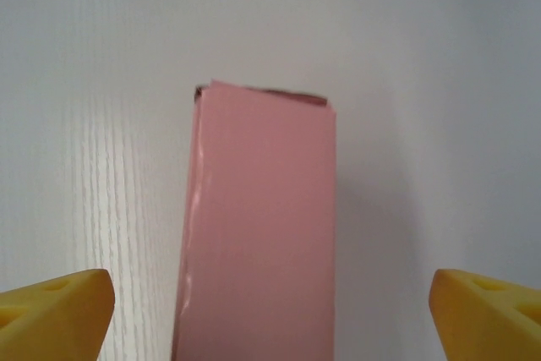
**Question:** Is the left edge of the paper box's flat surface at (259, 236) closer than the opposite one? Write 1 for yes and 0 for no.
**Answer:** 1

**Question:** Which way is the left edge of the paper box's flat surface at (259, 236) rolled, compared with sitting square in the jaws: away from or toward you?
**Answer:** Toward.

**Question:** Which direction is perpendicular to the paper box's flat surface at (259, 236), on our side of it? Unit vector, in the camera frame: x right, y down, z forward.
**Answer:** (0.21, -0.15, -0.97)

